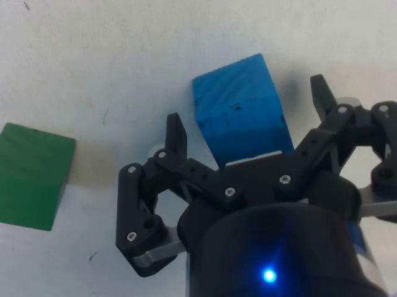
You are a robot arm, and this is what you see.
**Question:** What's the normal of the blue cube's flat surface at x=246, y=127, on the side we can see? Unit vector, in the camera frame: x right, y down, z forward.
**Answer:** [0.02, 0.60, -0.80]

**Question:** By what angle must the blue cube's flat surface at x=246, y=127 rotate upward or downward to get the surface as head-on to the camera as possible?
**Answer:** turn it up by 34°

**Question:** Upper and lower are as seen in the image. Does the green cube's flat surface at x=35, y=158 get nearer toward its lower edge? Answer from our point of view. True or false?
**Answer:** true

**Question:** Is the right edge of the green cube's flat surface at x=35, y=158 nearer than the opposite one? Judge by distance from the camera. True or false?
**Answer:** false

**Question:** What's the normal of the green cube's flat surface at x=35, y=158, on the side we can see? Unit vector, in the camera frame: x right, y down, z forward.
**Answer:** [0.37, -0.72, -0.59]

